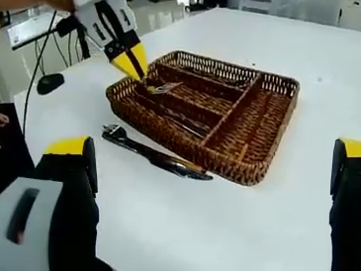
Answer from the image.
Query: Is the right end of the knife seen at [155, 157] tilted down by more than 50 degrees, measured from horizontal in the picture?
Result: no
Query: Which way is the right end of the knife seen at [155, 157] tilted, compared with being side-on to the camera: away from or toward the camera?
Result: toward
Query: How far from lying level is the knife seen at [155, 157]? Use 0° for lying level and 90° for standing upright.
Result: 1 degree
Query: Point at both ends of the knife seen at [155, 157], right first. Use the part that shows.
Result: [211, 179] and [102, 128]
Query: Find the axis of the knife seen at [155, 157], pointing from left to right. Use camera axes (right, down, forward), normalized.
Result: (0.87, 0.32, -0.38)
